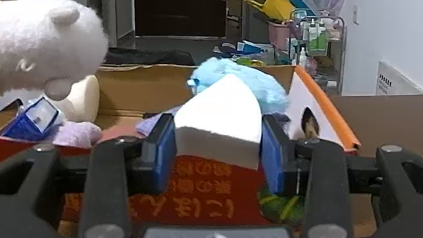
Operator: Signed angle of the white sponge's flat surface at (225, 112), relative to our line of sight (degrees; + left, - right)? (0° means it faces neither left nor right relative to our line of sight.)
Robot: -3
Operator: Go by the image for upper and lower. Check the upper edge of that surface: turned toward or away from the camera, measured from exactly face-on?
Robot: away from the camera
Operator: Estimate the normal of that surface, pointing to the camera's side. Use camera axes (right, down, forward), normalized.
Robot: x=0.02, y=-0.68, z=-0.73
